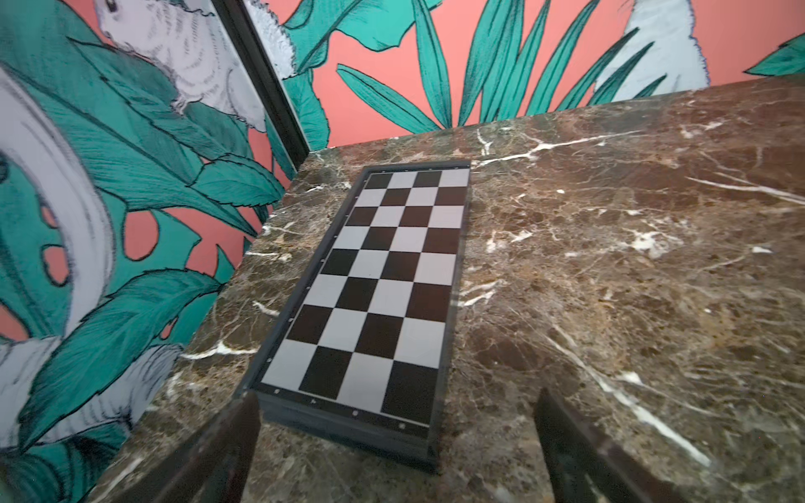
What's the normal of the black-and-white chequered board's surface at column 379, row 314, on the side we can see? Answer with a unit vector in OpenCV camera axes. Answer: x=-0.20, y=-0.68, z=-0.70
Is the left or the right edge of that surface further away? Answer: the left edge
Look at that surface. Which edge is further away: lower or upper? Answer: the upper edge
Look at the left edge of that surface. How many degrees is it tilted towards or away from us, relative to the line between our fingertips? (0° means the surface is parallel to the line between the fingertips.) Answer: away from us by 13°
